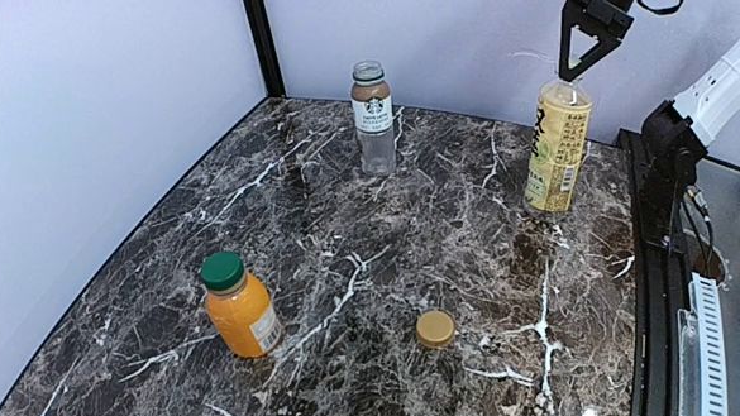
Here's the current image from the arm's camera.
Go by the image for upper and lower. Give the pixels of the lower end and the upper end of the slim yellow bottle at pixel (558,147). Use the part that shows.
(544,212) and (569,82)
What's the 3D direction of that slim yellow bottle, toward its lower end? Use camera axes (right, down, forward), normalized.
(0.08, 0.78, 0.62)
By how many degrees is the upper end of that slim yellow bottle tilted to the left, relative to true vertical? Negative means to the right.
0
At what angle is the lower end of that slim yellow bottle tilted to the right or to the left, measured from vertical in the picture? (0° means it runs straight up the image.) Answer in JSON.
{"direction": "left", "degrees": 11}
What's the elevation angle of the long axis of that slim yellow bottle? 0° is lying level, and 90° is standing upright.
88°
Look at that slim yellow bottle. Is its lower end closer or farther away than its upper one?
farther away
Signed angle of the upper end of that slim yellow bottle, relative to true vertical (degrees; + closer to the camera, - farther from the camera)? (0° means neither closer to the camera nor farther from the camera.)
-2
